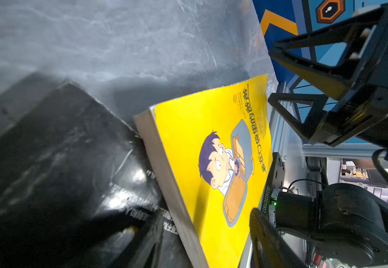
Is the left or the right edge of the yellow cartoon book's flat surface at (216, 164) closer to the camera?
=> The left edge.
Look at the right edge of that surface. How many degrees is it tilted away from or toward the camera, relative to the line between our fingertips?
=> Away from the camera by 52 degrees.
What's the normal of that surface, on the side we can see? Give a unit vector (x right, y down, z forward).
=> x=0.74, y=-0.07, z=-0.67
